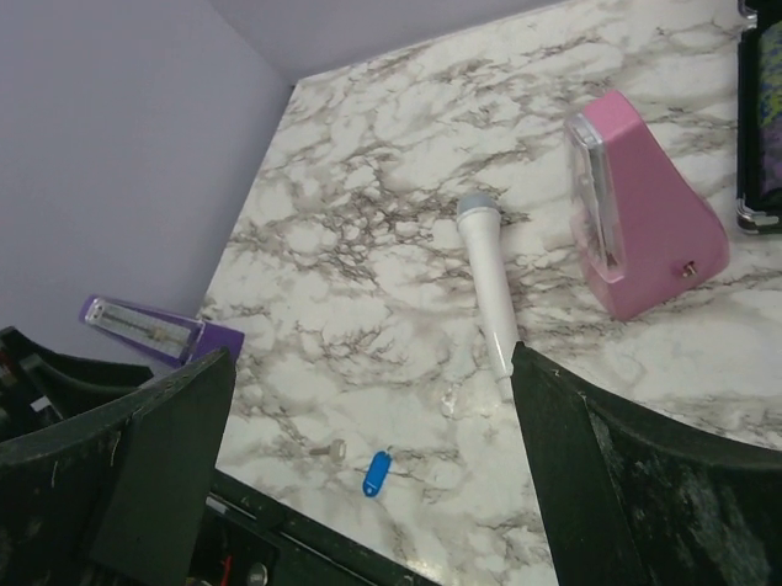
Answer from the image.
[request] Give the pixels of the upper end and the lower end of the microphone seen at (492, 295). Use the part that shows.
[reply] (475, 193) and (509, 398)
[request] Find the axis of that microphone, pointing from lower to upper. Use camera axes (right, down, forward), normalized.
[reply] (-0.06, -0.90, 0.43)
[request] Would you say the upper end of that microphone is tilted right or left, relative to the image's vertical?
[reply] left
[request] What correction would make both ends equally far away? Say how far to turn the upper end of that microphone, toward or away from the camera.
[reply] turn it toward the camera by 25 degrees
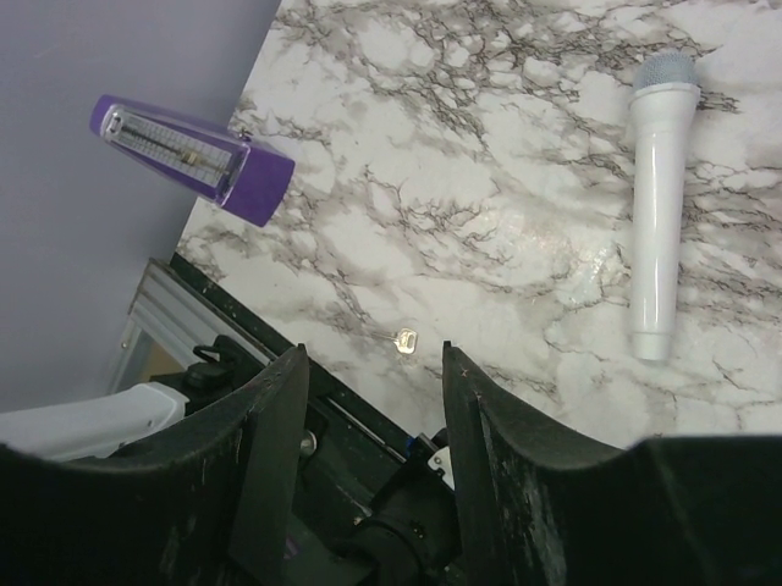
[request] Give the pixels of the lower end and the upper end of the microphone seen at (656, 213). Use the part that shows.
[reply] (651, 360) and (662, 53)
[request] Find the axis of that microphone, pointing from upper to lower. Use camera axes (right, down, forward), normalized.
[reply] (-0.05, 1.00, -0.02)
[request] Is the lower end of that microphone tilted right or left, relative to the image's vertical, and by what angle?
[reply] left by 2 degrees
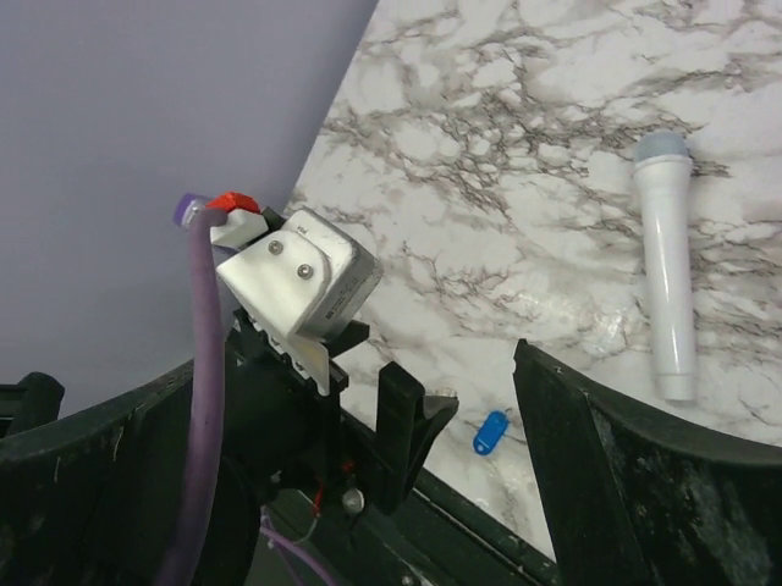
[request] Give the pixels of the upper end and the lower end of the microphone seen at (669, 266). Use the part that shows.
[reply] (662, 130) and (675, 401)
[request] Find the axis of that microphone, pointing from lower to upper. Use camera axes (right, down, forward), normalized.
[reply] (0.05, -0.98, 0.17)
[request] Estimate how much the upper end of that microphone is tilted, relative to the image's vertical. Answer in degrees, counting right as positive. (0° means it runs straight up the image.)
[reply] -3
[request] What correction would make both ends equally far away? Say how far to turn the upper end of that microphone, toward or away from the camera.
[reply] turn it toward the camera by 13 degrees
